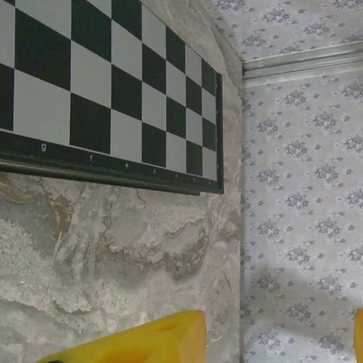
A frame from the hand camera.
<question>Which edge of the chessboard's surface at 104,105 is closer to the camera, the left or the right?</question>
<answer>the left edge</answer>
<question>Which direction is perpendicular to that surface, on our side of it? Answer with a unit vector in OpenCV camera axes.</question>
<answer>x=0.84, y=-0.06, z=-0.53</answer>
